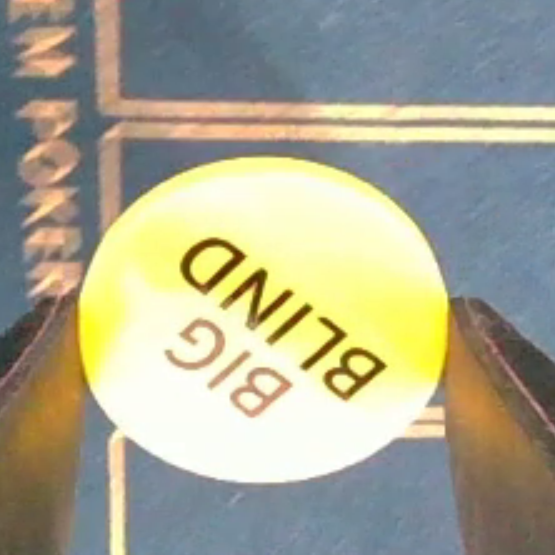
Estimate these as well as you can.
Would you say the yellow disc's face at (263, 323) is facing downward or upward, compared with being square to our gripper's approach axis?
upward

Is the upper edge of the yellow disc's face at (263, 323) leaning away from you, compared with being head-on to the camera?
no

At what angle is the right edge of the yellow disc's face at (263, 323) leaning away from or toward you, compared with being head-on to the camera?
0°

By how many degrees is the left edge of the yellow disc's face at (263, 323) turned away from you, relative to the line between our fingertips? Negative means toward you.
-2

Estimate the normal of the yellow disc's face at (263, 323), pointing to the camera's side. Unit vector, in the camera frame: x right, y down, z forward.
(0.02, 0.47, -0.88)

